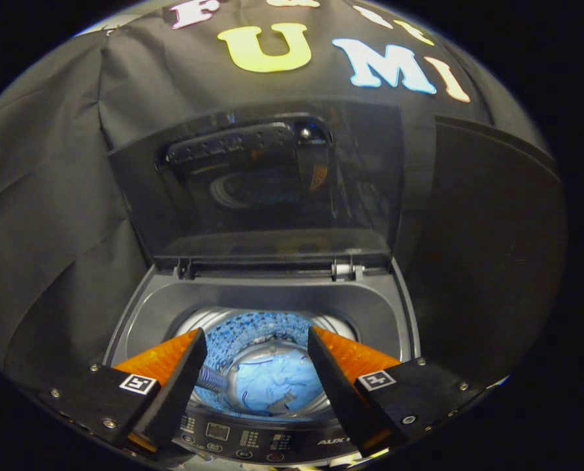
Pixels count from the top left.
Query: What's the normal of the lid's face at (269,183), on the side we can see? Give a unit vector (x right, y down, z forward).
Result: x=-0.04, y=0.52, z=-0.85
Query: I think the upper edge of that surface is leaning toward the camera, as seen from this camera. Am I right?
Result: Yep
